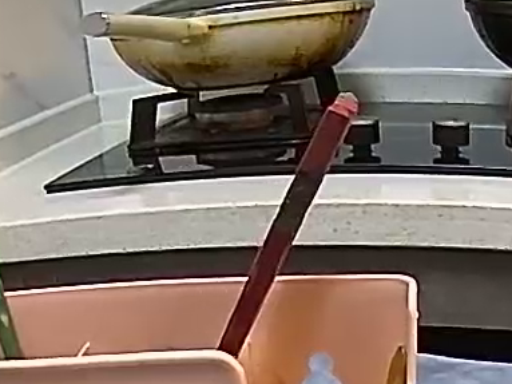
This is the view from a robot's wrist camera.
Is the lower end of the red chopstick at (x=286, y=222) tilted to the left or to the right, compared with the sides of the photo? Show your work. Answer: Ends: lower (x=228, y=354); upper (x=348, y=93)
Result: to the left
